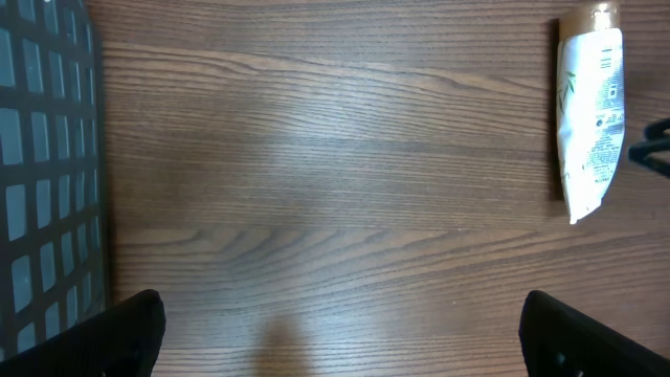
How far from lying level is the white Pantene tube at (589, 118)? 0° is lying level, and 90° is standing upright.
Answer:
4°
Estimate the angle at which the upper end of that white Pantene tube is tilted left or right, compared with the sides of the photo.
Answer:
0°
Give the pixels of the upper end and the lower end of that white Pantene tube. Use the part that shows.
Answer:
(590, 3) and (588, 224)
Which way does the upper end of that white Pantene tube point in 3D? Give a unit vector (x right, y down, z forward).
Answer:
x=-0.17, y=-0.96, z=-0.23
